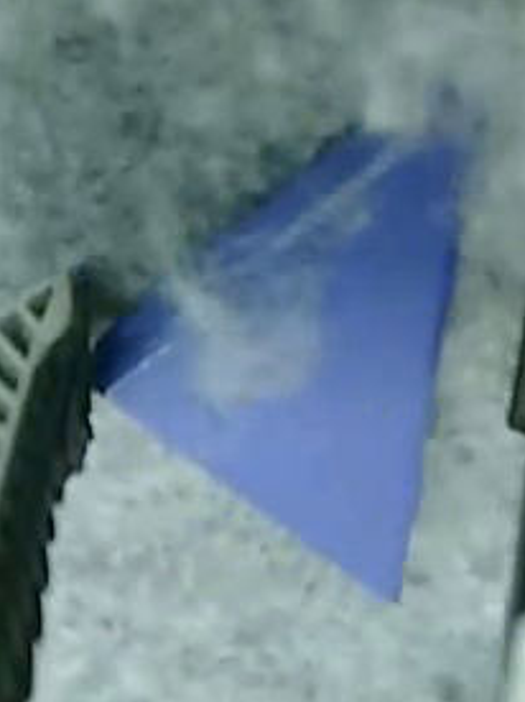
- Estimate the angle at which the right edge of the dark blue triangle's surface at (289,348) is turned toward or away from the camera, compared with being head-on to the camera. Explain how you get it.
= Normal (right, down, forward): (0.01, 0.38, -0.93)
Result: 2 degrees away
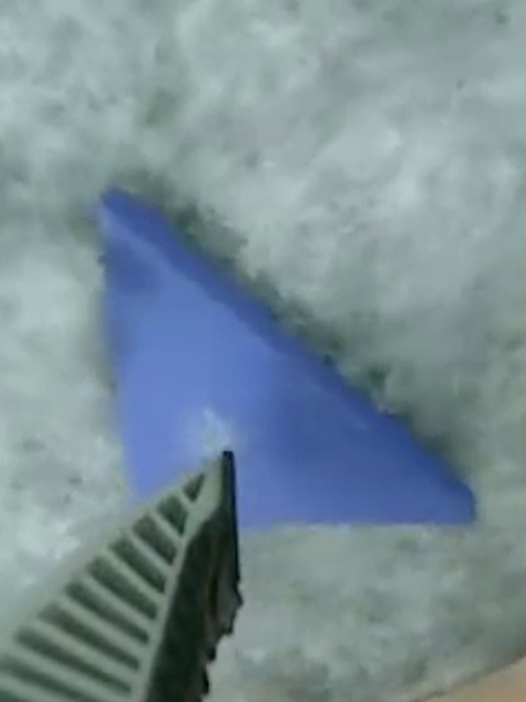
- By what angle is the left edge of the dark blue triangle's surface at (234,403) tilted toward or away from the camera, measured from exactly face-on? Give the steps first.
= Normal (right, down, forward): (-0.07, 0.45, -0.89)
Result: 6 degrees away
